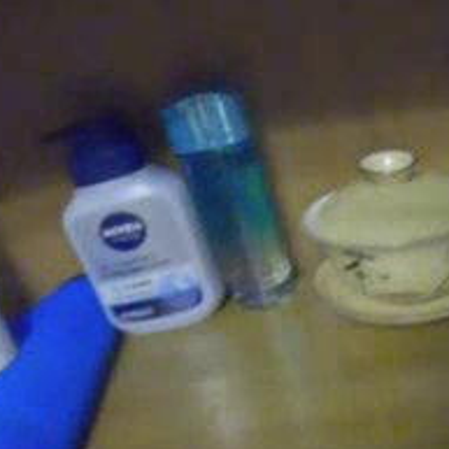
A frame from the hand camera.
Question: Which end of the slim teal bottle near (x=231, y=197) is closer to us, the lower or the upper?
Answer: upper

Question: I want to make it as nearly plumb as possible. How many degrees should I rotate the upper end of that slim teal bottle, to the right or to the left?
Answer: turn it 2° right

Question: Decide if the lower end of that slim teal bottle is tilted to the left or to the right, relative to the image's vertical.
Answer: right

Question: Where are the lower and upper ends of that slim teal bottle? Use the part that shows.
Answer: (x=273, y=304) and (x=190, y=94)

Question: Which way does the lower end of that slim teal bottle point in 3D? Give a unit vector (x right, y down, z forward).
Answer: [0.30, 0.82, 0.49]

